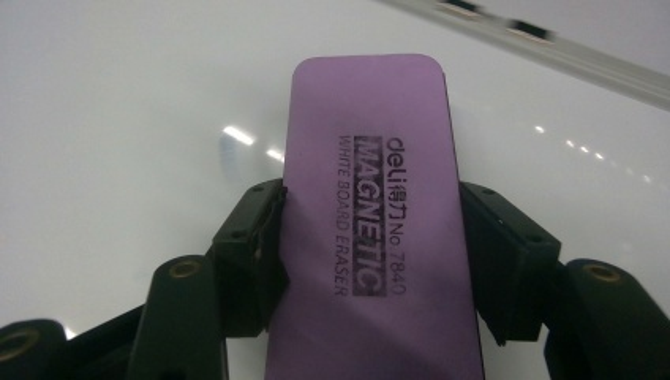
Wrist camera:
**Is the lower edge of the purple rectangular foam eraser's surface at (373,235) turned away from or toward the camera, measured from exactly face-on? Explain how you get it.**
Normal (right, down, forward): (-0.09, -0.32, -0.94)
Result: toward the camera

